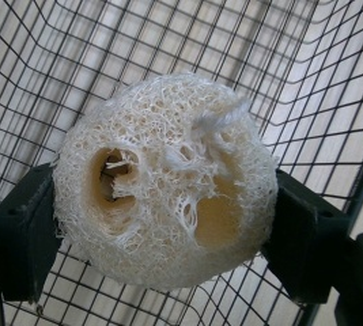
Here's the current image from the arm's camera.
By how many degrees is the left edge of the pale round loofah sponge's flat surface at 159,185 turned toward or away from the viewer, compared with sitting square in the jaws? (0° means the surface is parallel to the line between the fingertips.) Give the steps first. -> Normal (right, down, forward): x=0.14, y=0.05, z=-0.99
Line between the fingertips: x=0.98, y=0.00, z=0.18
Result: 2° away from the viewer
